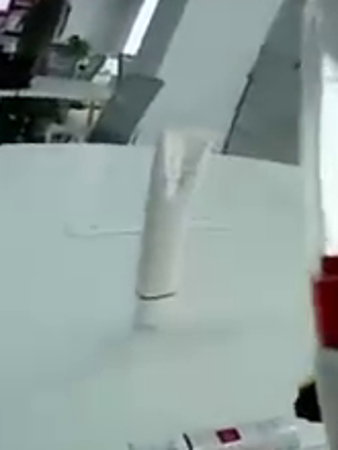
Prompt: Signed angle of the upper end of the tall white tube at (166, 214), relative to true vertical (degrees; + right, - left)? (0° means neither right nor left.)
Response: -2

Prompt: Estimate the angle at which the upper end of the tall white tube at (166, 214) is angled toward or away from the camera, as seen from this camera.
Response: 17° toward

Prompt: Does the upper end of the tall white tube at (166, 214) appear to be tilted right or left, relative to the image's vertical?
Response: Right

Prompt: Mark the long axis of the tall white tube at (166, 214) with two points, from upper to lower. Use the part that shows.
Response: (185, 128) and (156, 300)

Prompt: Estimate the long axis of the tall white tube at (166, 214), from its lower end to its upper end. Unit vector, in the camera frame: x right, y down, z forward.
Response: (0.13, -0.94, -0.31)

